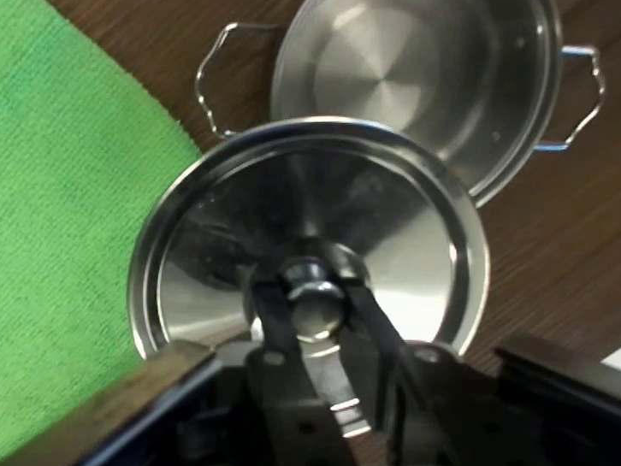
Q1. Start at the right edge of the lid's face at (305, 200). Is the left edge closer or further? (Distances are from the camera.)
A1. closer

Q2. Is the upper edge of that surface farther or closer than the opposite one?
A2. closer

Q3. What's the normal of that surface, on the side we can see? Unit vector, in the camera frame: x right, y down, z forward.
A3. x=0.15, y=0.31, z=-0.94

